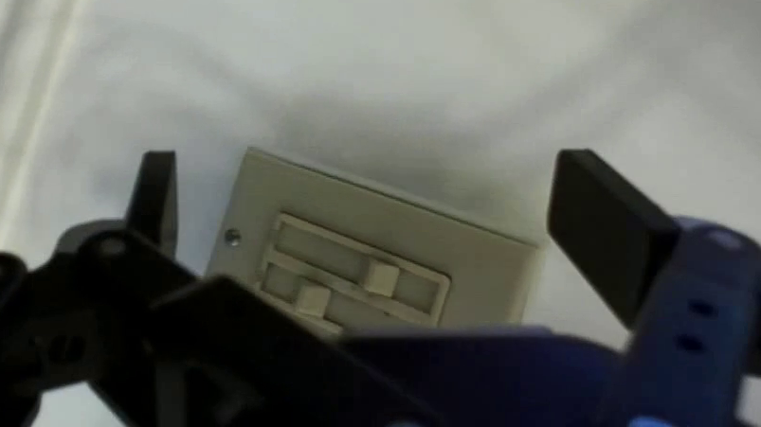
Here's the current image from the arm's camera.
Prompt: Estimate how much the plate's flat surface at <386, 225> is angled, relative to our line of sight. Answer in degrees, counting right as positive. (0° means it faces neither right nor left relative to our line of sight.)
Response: -12

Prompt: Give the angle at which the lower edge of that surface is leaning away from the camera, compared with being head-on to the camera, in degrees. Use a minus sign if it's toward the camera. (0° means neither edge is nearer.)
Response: 0

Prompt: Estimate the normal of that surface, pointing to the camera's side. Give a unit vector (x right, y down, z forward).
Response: (-0.21, -0.01, -0.98)

